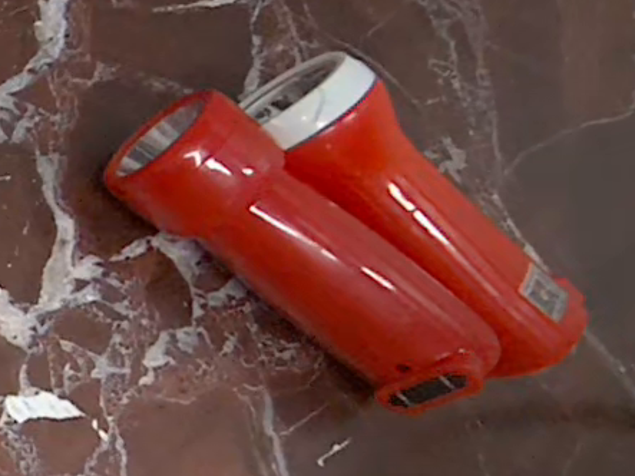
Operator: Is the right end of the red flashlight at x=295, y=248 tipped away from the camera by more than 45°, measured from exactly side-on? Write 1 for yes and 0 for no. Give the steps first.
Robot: Ends: right x=469, y=395; left x=149, y=124
Axis, left to right (right, down, forward): (0.62, 0.68, 0.40)
Result: 0
